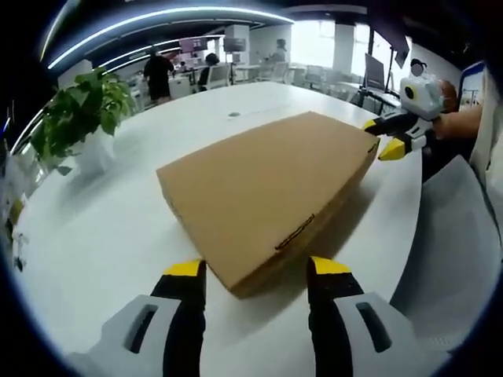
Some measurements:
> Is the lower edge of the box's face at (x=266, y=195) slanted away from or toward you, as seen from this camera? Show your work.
Normal (right, down, forward): x=-0.04, y=-0.69, z=-0.72
Result: toward
